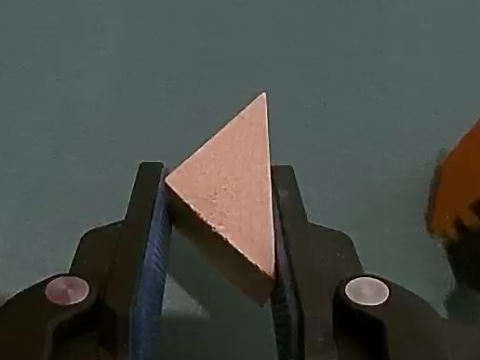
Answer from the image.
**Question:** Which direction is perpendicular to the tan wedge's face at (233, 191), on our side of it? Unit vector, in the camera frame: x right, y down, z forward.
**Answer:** x=0.01, y=-0.45, z=-0.89

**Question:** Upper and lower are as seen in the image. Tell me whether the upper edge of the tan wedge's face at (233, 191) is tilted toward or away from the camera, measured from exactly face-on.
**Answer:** Away from the camera.

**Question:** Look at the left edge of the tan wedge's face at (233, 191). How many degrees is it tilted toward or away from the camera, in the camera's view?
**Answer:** 0 degrees.

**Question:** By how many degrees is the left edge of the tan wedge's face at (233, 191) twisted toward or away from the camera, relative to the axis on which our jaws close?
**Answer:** Away from the camera by 3 degrees.

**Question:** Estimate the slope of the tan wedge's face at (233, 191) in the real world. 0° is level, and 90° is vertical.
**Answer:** 10 degrees.

